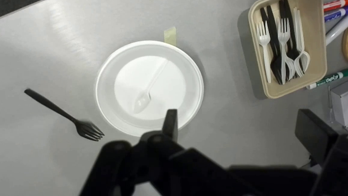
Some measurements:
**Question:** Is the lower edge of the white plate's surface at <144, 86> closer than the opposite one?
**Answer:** no

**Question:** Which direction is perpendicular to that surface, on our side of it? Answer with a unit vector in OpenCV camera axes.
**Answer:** (0.11, 0.43, -0.90)

